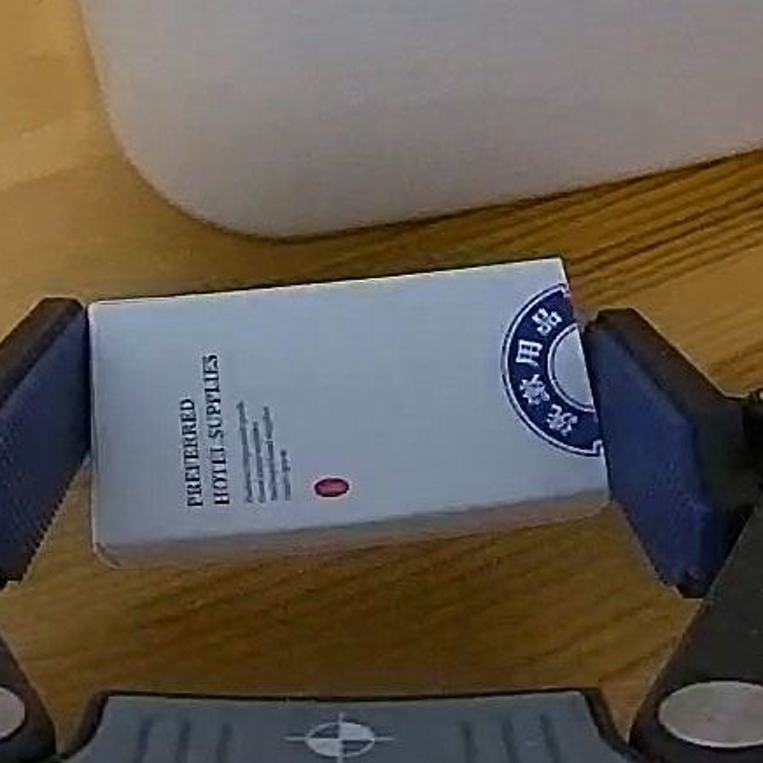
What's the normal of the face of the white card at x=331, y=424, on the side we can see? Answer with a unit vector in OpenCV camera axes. (0.05, -0.30, -0.95)
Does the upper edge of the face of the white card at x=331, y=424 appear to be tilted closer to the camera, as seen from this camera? No.
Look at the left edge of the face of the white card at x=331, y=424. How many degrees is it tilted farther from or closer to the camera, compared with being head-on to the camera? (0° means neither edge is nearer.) 1° closer to the camera.
